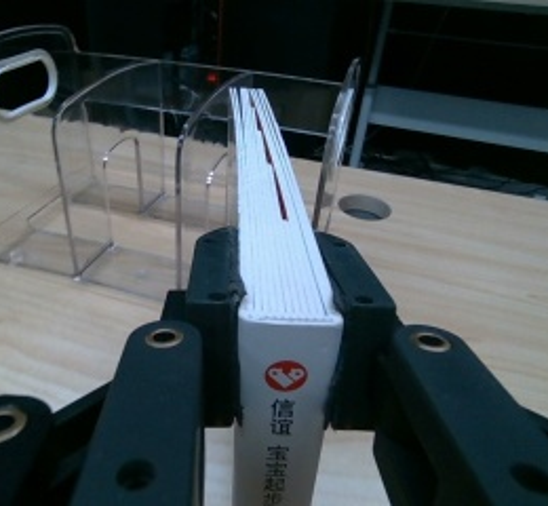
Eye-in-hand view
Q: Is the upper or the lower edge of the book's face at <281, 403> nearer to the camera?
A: the upper edge
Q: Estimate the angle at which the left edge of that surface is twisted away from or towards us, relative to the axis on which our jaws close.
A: 0 degrees
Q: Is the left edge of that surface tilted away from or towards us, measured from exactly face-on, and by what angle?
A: 7 degrees towards us
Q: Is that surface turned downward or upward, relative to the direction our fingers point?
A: downward
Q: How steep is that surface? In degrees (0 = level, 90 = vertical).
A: 81 degrees
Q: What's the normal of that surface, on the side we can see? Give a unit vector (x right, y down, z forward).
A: [0.09, 0.45, -0.89]
